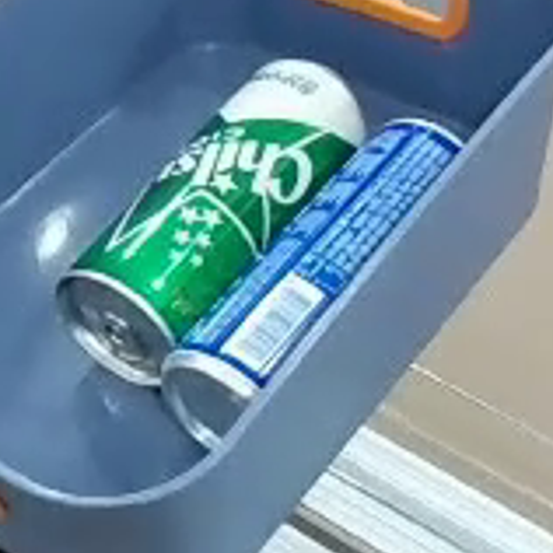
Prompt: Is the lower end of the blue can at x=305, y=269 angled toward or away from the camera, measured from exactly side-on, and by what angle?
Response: Toward by 35 degrees.

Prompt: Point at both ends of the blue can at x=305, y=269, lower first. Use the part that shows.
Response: x=175, y=420 and x=437, y=118

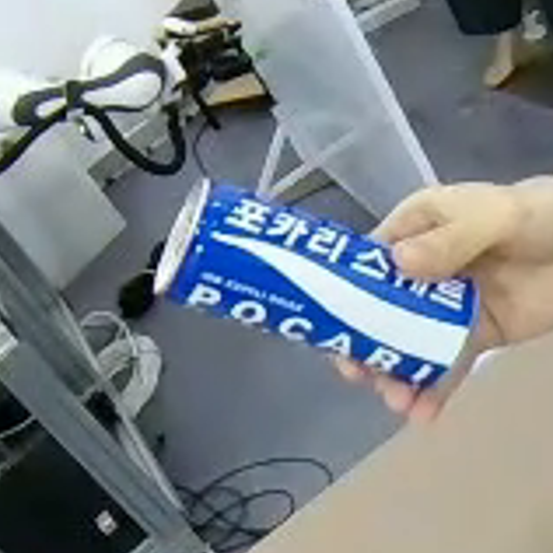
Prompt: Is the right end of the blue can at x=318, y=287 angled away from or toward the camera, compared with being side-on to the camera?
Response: Away.

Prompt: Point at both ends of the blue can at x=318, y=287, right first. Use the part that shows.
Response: x=465, y=347 and x=170, y=230

